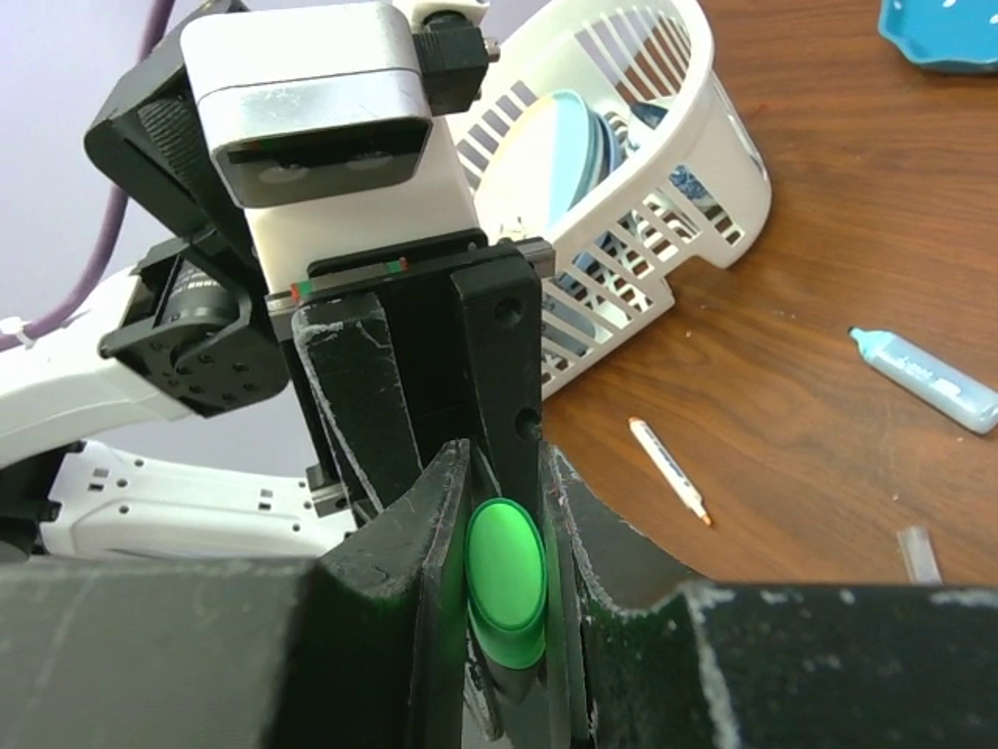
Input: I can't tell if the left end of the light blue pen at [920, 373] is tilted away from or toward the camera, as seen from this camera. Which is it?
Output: away
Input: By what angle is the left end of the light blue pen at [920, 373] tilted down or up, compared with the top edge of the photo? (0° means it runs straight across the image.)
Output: 33 degrees up
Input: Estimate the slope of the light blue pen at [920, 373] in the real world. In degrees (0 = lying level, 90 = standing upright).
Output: 0 degrees
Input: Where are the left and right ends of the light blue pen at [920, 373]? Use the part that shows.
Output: [851, 328] and [996, 423]
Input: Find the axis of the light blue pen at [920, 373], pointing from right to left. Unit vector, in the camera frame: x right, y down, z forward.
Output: (-0.33, -0.55, 0.76)
